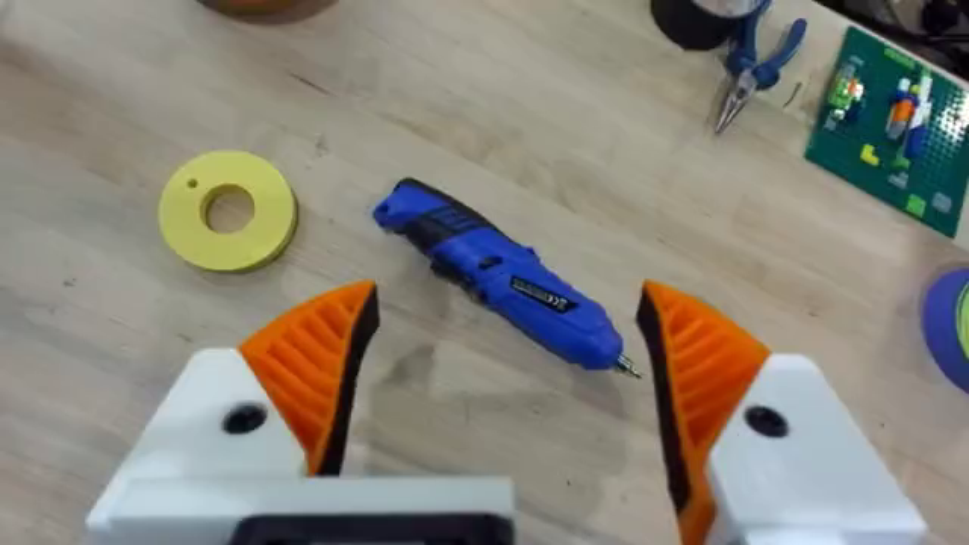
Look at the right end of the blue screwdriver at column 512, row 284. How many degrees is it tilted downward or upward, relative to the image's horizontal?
38° down
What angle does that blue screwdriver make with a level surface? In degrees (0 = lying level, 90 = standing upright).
3°
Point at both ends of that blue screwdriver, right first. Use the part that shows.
column 638, row 381 and column 390, row 189
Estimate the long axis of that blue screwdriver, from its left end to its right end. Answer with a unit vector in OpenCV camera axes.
(0.79, 0.61, -0.04)
